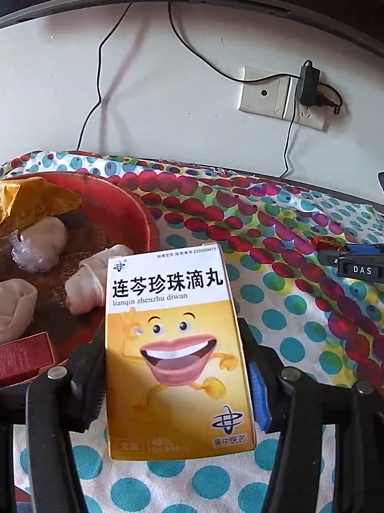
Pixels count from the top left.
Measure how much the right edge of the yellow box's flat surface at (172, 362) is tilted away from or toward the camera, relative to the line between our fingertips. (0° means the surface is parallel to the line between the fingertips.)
toward by 6 degrees
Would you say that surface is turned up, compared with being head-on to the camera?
yep
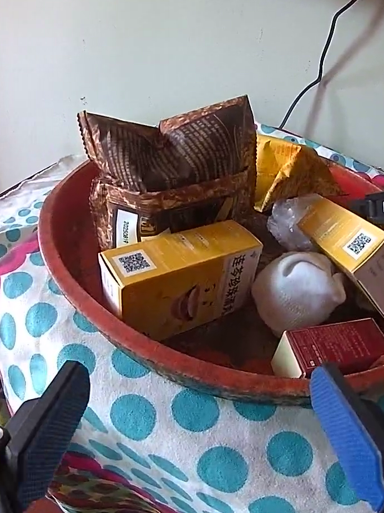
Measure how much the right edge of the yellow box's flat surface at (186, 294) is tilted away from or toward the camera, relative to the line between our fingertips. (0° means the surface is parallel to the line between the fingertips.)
away by 31 degrees
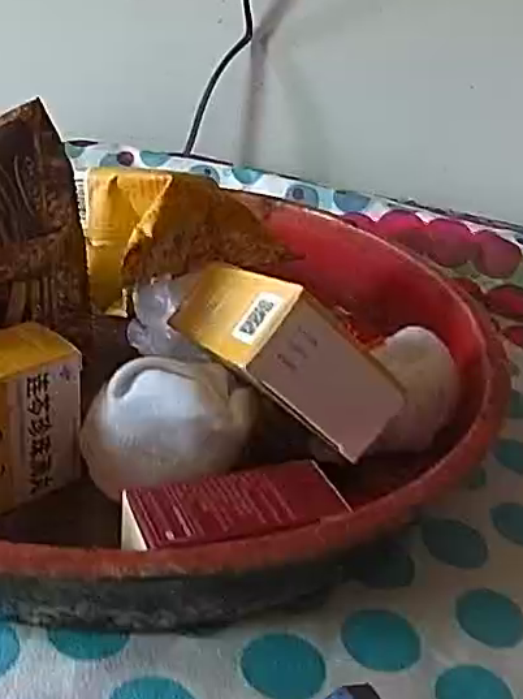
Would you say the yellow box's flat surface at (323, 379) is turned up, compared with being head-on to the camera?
nope
